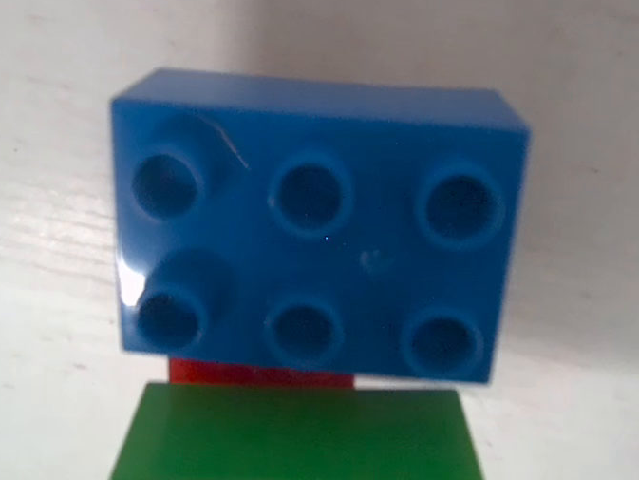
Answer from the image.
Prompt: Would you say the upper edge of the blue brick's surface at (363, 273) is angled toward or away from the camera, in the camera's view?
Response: toward

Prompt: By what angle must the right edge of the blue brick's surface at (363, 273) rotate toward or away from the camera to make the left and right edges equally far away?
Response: turn it toward the camera by 4 degrees

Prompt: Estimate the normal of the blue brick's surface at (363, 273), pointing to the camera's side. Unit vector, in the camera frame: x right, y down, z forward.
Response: (-0.01, 0.35, -0.94)

